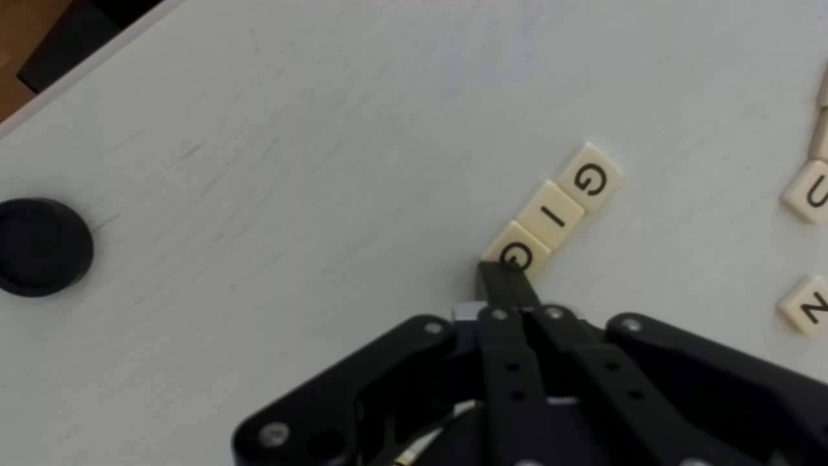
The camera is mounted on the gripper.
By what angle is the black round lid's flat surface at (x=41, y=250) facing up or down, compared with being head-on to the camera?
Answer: Down by 11 degrees
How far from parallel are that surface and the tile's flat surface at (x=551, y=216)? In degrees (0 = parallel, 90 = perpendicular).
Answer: 4 degrees
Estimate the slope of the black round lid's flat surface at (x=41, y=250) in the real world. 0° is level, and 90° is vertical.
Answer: 3 degrees
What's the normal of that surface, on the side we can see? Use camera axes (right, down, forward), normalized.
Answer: [0.16, 0.14, -0.98]
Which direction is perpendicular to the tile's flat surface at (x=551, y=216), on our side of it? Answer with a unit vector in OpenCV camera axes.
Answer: [0.10, 0.18, -0.98]
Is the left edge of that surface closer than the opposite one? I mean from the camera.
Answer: Yes
